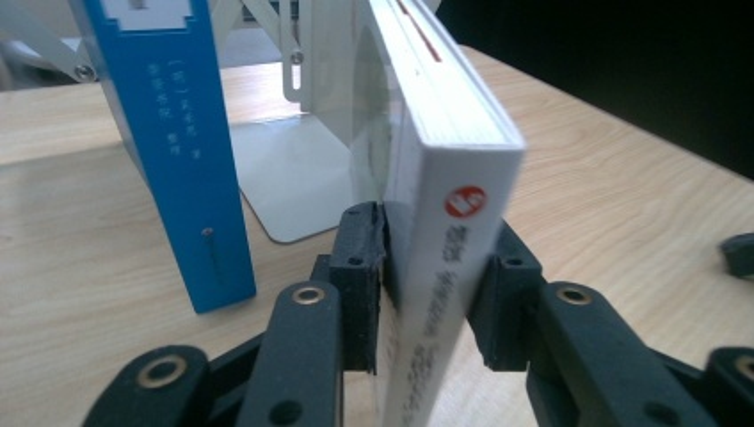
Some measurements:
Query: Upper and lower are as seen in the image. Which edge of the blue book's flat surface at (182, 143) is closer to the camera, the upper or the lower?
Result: Upper
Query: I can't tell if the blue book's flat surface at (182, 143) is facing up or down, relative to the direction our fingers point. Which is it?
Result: Down
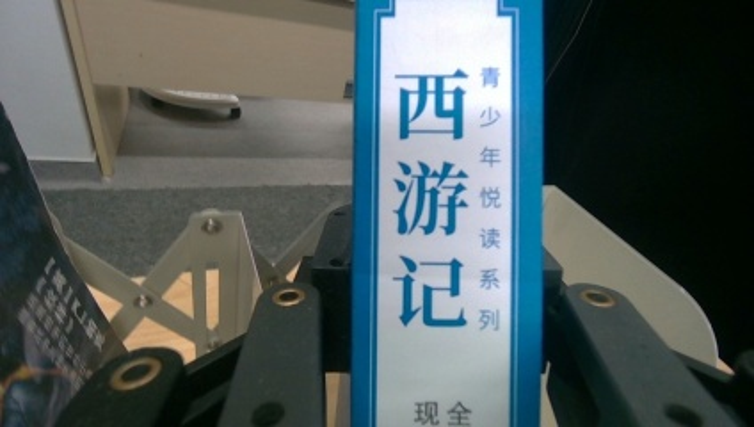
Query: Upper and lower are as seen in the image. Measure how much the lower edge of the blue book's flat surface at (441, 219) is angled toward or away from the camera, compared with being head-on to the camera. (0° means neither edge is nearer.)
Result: 2 deg away
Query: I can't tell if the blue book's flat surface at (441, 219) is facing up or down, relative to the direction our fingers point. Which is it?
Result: Up
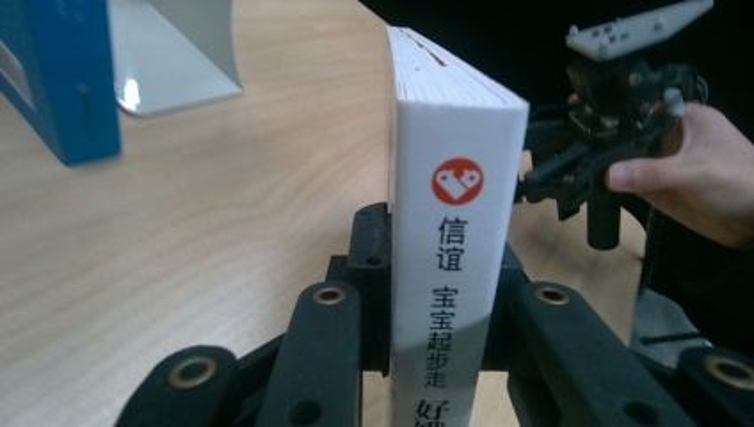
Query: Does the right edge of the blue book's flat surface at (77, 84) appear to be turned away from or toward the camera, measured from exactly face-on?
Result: Away
